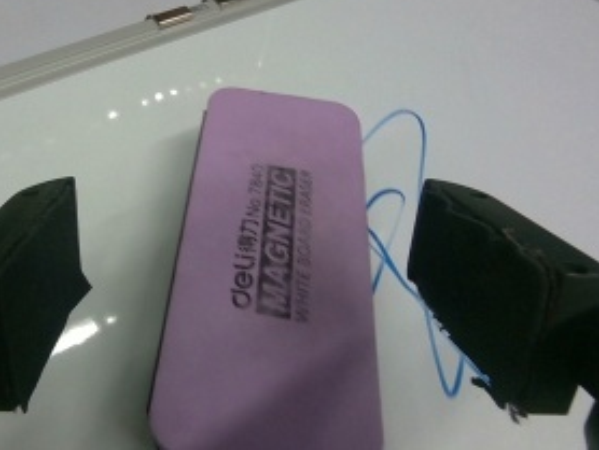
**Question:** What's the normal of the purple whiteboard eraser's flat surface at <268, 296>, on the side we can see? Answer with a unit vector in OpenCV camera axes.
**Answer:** x=0.23, y=-0.51, z=-0.83

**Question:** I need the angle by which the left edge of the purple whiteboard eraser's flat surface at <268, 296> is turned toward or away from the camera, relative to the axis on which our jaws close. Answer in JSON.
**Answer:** {"direction": "toward", "degrees": 4}

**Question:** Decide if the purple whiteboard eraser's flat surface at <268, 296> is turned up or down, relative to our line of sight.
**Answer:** Up.

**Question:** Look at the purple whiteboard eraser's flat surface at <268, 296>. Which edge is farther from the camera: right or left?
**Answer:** The right edge.

